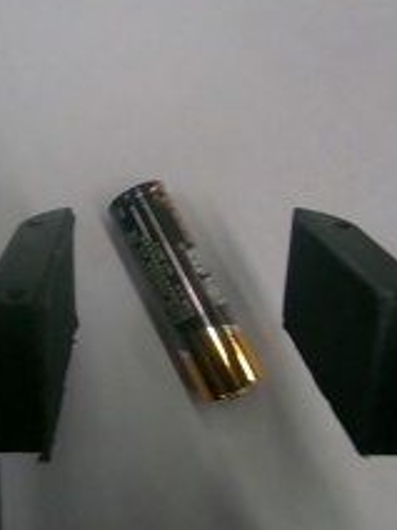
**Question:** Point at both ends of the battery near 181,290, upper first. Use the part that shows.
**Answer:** 133,187 and 232,399

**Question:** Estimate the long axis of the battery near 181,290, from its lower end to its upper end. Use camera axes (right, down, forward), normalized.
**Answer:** [-0.43, -0.89, 0.14]

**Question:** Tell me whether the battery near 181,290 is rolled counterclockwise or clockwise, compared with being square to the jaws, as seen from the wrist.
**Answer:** Counterclockwise.

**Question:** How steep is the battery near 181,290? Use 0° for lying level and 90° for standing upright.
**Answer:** 1 deg.

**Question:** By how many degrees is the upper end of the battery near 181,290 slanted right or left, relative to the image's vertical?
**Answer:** Left by 25 deg.

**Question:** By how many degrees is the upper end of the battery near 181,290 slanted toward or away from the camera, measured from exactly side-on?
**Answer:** Away by 6 deg.

